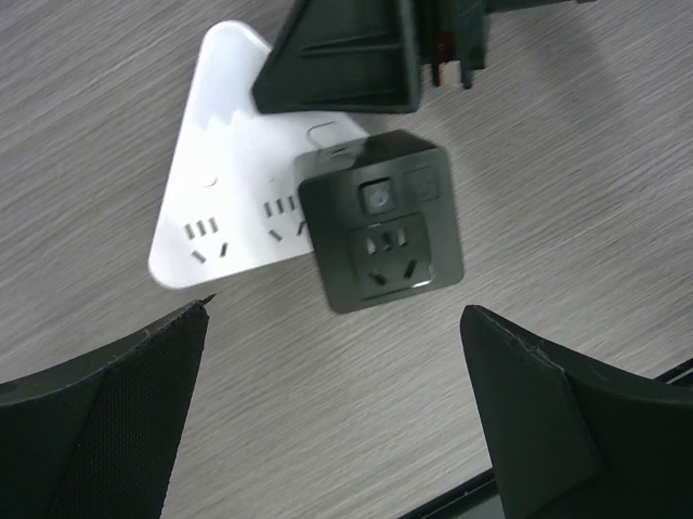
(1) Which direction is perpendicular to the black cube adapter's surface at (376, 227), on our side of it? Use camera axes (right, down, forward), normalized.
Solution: [0.05, 0.31, -0.95]
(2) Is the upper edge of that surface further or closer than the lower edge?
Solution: closer
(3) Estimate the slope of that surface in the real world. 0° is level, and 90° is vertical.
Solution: 10 degrees
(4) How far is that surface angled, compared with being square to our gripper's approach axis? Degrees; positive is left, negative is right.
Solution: -3
